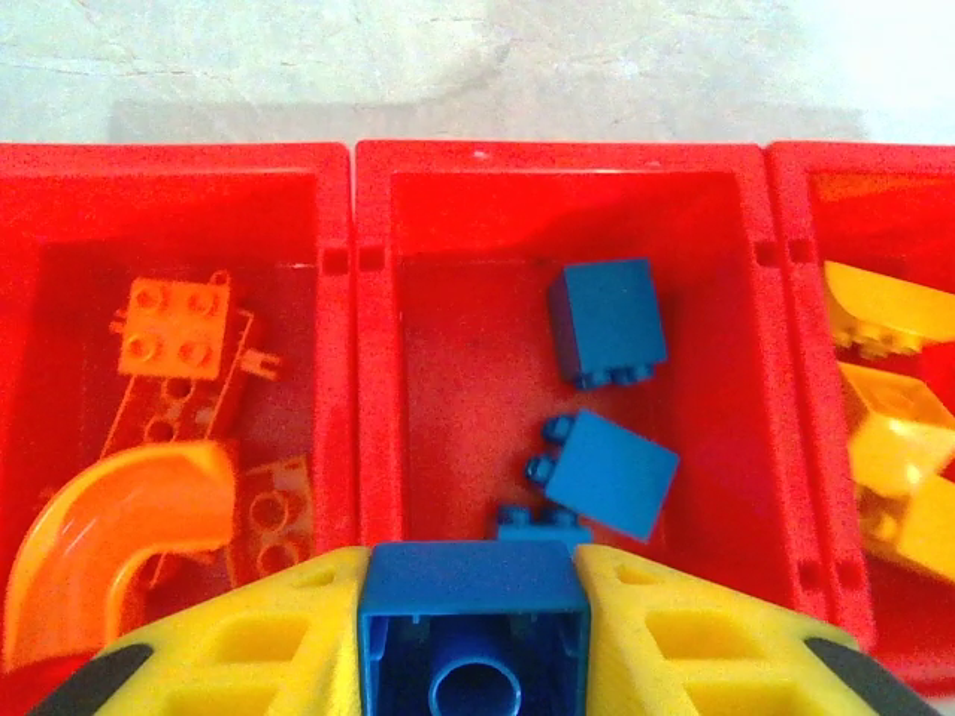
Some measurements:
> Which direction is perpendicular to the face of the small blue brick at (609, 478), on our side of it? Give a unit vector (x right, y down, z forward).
x=0.11, y=-0.15, z=-0.98
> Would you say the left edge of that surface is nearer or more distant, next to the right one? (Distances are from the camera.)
nearer
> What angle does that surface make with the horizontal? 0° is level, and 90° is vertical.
2 degrees
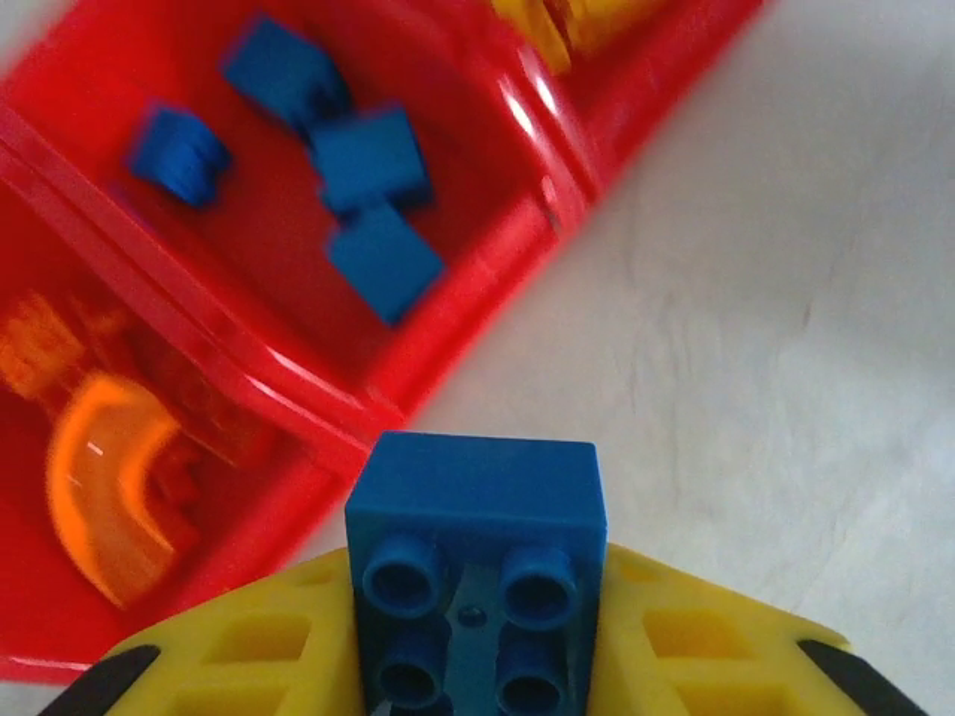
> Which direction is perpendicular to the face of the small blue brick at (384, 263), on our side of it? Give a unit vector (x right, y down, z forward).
x=-0.10, y=-0.13, z=-0.99
